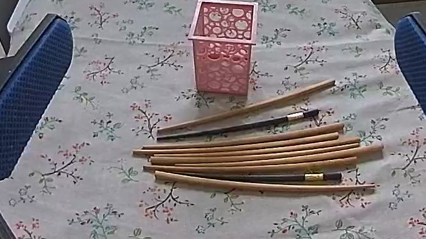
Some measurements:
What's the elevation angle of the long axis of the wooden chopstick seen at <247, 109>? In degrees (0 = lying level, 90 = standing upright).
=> 2°
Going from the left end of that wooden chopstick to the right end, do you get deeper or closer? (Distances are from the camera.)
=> deeper
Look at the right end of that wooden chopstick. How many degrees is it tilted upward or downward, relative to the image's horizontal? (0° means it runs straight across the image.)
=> up by 16°
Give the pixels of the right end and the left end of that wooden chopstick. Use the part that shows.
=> <335, 81> and <156, 131>
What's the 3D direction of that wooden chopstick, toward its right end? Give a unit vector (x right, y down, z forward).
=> [0.95, -0.26, 0.15]
